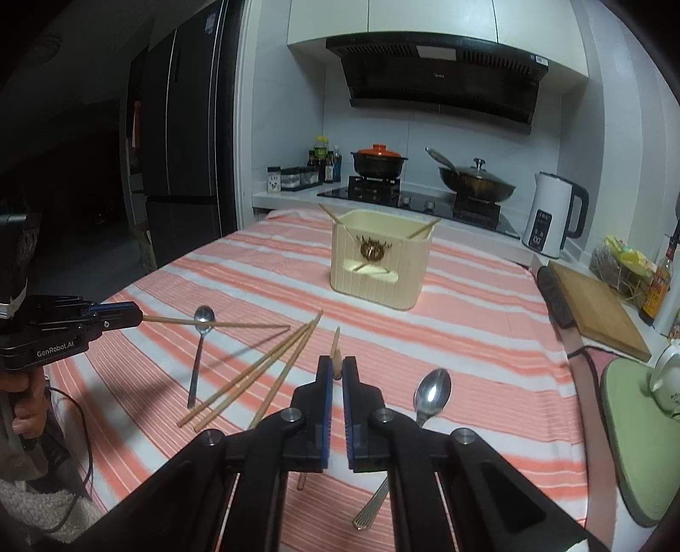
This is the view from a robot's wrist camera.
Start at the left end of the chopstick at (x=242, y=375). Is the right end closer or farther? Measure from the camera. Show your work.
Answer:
Ends: right (x=309, y=325); left (x=176, y=424)
Axis, left to right (right, down, forward): [0.57, -0.37, 0.74]
Result: farther
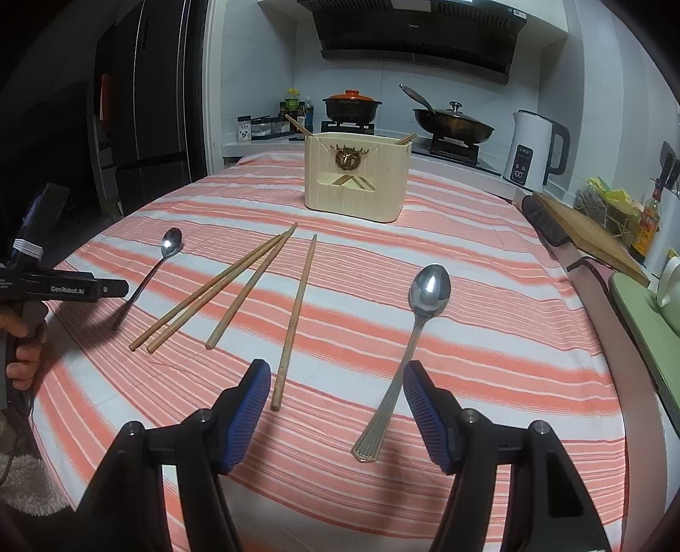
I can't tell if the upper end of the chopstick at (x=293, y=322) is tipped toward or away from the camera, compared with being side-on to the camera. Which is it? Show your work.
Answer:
Ends: upper (x=315, y=234); lower (x=274, y=411)
Axis, lower to upper (right, down, forward): [0.04, -0.57, 0.82]
Result: away
